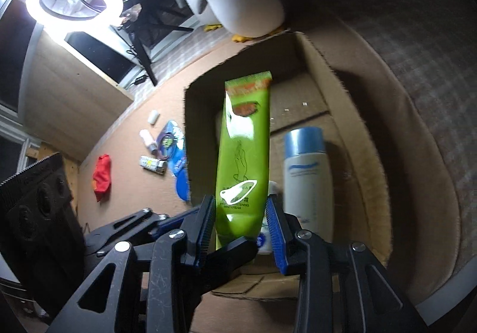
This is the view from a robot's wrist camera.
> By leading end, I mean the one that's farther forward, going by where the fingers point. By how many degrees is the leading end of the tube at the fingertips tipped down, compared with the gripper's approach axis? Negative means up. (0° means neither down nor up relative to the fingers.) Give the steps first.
Ends: upper (251, 69); lower (236, 250)
Axis, lower to upper (right, down, forward): (0.08, -0.99, 0.12)
Fingers: (0.00, -0.33, 0.94)
Result: -64
